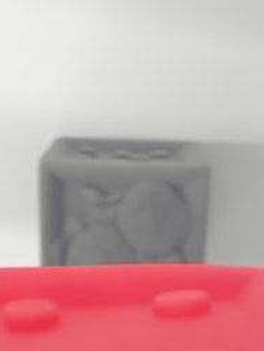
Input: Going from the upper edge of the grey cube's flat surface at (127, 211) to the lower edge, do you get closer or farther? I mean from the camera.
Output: farther
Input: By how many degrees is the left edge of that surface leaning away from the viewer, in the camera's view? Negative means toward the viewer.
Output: 1
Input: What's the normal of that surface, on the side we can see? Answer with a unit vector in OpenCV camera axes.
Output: [-0.01, 0.20, -0.98]
